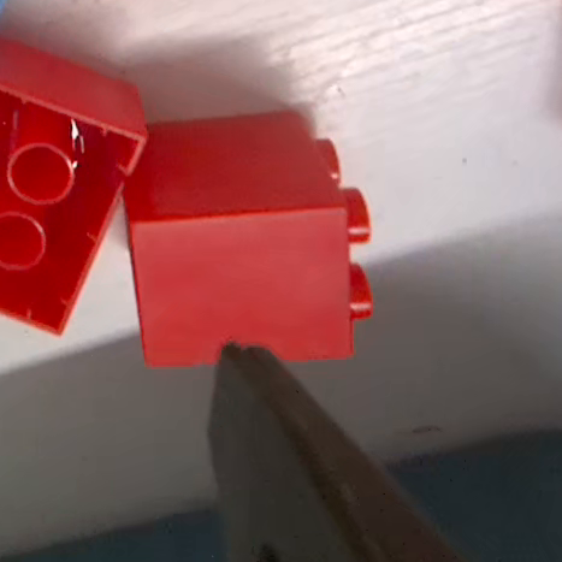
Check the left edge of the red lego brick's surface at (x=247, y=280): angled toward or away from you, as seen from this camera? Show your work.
Normal (right, down, forward): x=0.19, y=0.63, z=-0.75
Result: Toward.
